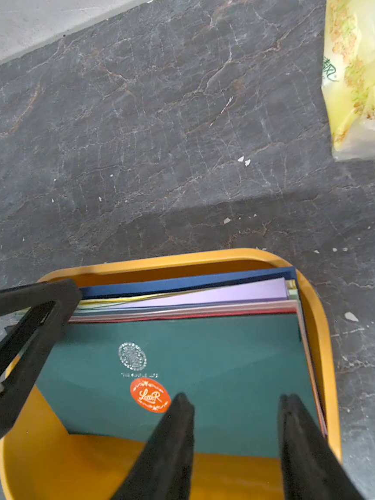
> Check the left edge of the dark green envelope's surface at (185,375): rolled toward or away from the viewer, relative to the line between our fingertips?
away
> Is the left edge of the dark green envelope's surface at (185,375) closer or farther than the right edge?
farther
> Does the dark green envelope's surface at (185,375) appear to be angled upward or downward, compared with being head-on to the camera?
down
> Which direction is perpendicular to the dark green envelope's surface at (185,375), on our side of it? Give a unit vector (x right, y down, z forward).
[-0.40, 0.42, -0.81]
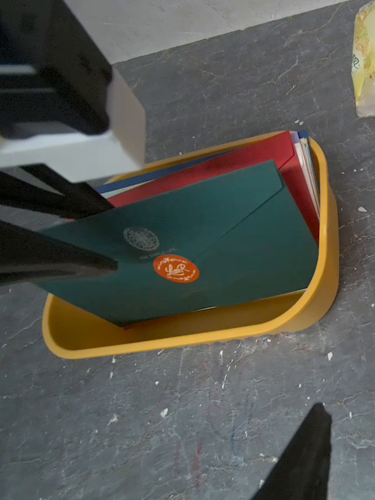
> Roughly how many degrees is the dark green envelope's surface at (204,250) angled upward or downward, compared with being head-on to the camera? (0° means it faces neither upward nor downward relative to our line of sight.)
down by 46°
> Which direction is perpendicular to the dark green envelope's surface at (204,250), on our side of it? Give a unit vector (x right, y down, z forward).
[-0.29, 0.69, -0.66]
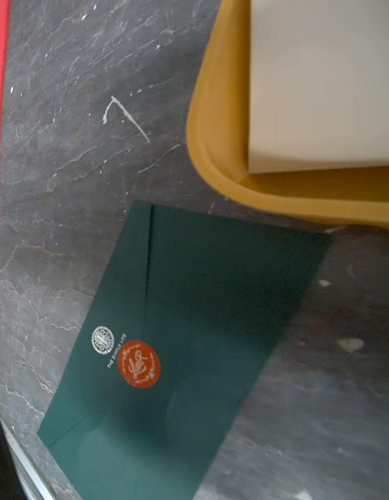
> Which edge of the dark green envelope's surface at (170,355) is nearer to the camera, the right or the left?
right
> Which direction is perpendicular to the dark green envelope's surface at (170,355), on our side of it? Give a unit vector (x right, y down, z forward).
[-0.34, -0.19, -0.92]
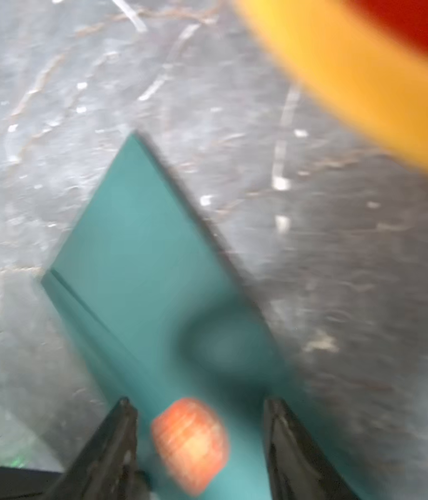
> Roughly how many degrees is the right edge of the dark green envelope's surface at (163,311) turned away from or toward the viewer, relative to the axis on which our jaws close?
toward by 29°
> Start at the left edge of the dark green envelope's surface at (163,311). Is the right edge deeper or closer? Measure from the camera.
closer
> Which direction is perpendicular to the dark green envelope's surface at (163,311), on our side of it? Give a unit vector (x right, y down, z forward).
[-0.45, 0.15, -0.88]
